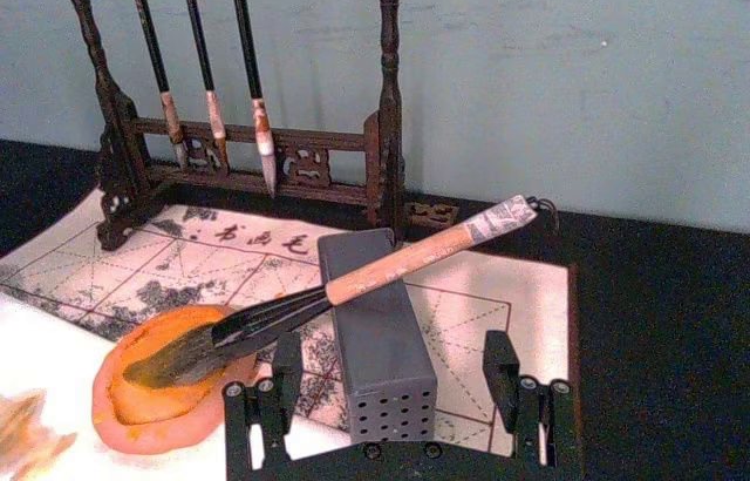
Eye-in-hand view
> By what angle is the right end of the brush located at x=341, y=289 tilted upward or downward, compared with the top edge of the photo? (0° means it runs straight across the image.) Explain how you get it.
Ends: right x=532, y=204; left x=127, y=384
Result: Upward by 24°.
